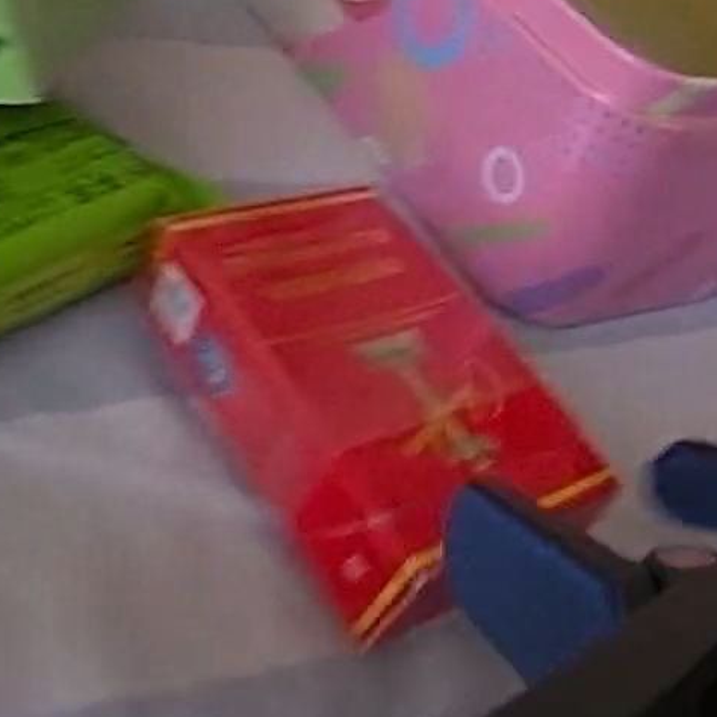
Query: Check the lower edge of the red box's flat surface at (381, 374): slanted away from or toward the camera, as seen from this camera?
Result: Toward.
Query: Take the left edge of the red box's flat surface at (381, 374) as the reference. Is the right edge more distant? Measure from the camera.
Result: Yes.
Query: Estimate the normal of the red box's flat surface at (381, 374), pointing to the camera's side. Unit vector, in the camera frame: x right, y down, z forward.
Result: (0.35, -0.67, -0.65)
